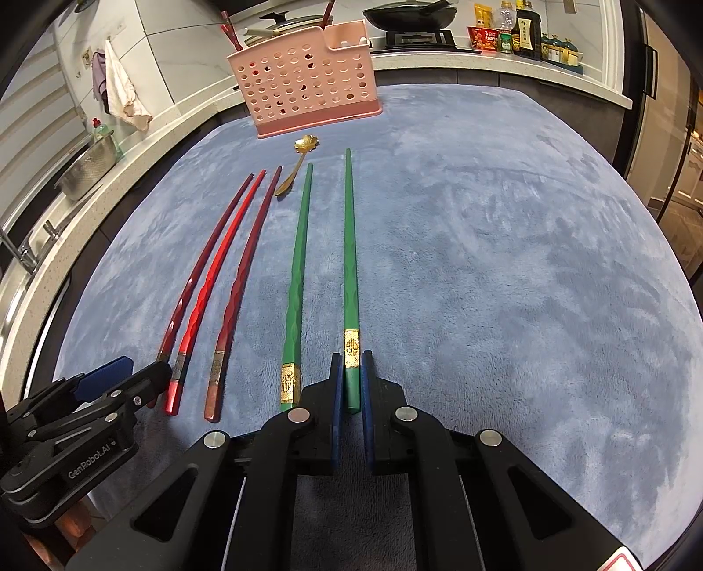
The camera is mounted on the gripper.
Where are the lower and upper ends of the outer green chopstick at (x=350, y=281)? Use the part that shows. (x=353, y=413) and (x=348, y=148)
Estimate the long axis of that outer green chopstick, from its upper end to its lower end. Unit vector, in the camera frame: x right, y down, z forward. x=0.02, y=0.79, z=-0.61
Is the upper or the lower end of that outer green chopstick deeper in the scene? The upper end.
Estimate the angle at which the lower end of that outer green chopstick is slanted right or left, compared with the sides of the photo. Right by 1°.
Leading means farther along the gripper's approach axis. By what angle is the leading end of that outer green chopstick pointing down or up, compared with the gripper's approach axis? Up by 40°.
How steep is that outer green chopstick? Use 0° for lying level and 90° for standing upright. 1°.
